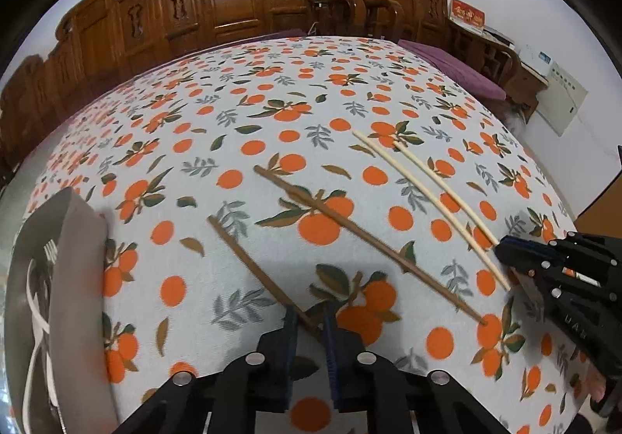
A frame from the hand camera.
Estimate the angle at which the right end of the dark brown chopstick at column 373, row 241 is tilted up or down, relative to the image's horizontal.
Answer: 34 deg down
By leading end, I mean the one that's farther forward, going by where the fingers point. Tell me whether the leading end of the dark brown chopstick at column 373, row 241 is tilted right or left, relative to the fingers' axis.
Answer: Left
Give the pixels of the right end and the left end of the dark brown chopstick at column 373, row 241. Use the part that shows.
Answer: column 485, row 323 and column 253, row 167
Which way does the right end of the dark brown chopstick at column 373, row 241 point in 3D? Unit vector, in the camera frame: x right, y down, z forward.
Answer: (0.78, 0.51, -0.35)
